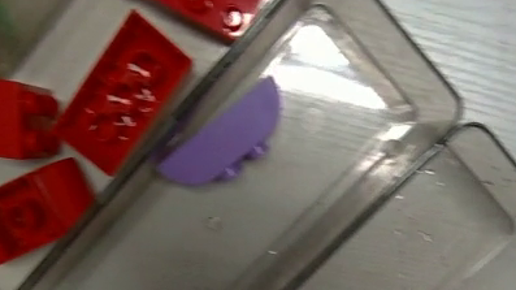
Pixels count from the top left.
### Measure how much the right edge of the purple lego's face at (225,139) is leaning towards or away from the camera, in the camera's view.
6 degrees towards

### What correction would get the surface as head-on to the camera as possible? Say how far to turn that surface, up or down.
turn it 2 degrees up

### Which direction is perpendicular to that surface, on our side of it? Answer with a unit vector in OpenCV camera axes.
(-0.04, 0.04, -1.00)

